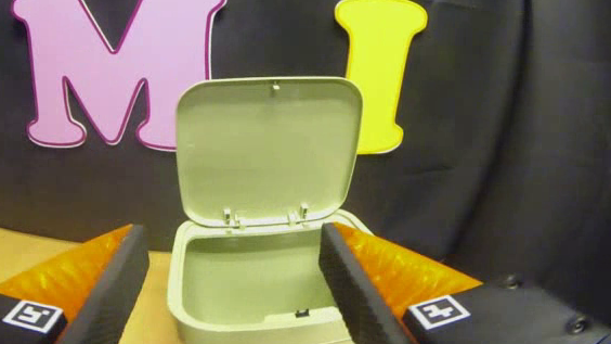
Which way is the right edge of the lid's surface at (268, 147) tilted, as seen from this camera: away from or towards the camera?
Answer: Away from the camera
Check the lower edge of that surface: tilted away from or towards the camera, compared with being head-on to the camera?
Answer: Away from the camera
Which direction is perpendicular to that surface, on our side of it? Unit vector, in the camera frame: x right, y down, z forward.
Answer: (0.27, 0.51, -0.81)
